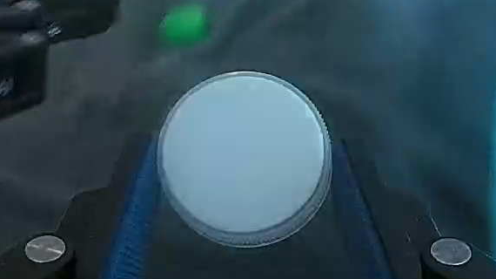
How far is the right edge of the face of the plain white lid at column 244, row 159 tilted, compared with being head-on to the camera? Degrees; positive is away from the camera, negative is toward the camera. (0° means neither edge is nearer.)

-4

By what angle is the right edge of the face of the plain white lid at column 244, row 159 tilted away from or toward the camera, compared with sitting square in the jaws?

Toward by 4°.

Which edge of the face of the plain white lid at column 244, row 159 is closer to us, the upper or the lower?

Lower.

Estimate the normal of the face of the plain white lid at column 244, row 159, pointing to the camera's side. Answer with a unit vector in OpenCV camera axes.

[-0.06, -0.28, -0.96]

